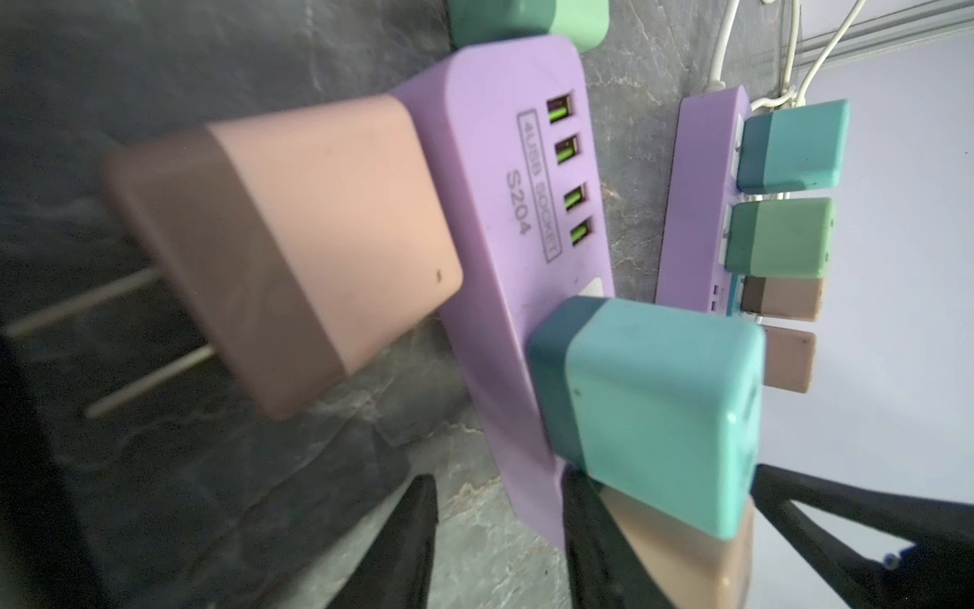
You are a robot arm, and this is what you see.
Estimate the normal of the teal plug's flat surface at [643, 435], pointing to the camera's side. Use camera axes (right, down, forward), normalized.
x=-0.66, y=0.50, z=-0.56
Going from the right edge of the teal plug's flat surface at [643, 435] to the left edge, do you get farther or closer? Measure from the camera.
farther
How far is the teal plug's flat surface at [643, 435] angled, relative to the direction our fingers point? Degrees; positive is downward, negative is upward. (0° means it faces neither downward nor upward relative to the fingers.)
14
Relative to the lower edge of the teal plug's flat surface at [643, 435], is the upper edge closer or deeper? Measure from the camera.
closer
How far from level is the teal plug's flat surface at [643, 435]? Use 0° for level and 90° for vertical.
89°
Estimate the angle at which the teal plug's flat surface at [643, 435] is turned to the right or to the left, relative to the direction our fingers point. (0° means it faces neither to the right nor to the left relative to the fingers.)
42° left
